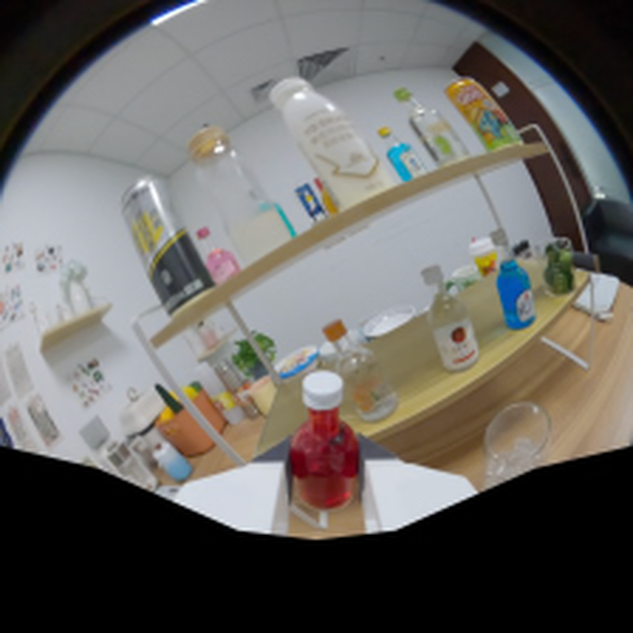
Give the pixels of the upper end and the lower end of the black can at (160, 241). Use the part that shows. (137, 182) and (191, 300)
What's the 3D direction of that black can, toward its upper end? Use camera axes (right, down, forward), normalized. x=-0.49, y=-0.85, z=-0.19
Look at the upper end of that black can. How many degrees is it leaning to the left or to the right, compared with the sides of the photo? to the left by 25 degrees
